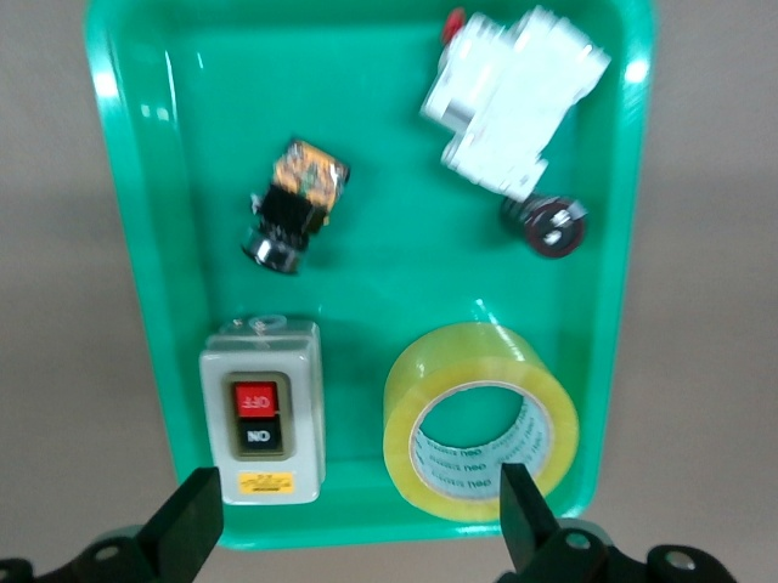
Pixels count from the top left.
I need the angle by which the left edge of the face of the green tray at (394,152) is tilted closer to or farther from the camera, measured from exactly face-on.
4 deg closer
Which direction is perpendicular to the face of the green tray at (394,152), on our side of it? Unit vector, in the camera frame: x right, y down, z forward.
[0.05, 0.32, -0.95]
